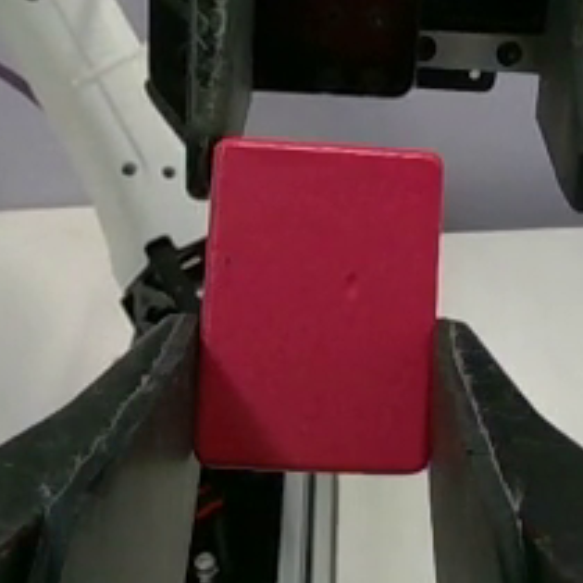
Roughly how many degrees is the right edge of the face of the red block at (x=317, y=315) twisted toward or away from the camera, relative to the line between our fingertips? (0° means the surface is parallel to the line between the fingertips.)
4° away
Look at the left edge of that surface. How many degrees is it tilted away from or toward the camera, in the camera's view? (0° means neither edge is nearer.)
2° toward
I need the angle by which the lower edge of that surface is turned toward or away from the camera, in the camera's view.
2° toward
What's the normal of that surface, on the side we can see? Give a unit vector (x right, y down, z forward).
x=0.01, y=-0.05, z=-1.00
